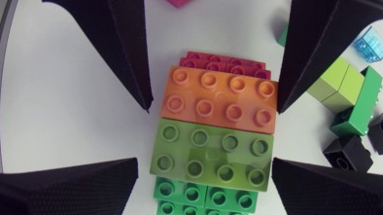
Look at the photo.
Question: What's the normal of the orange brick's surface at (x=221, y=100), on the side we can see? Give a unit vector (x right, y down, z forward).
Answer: [0.00, -0.31, -0.95]

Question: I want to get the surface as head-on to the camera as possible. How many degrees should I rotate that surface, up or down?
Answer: Turn it 20° down

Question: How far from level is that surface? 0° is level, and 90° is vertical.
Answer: 5°

